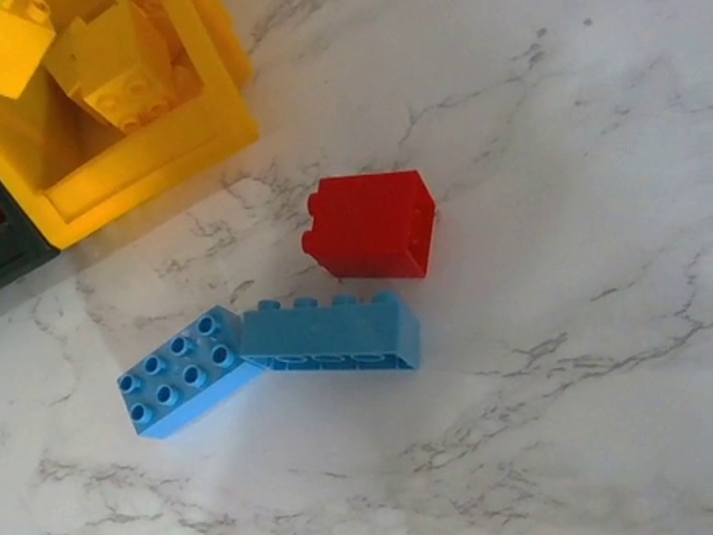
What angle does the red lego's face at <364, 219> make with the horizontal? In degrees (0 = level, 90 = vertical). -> 3 degrees.
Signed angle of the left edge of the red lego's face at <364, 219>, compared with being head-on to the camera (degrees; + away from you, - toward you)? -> 20
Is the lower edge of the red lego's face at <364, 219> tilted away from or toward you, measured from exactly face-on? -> Toward.
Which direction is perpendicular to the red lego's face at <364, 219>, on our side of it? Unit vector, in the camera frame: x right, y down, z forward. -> (-0.32, -0.28, -0.90)
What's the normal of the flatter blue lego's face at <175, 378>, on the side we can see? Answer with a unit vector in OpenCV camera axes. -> (-0.31, -0.33, -0.89)
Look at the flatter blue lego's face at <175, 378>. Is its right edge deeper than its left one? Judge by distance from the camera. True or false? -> False.
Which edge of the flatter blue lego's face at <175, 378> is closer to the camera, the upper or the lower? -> Lower.
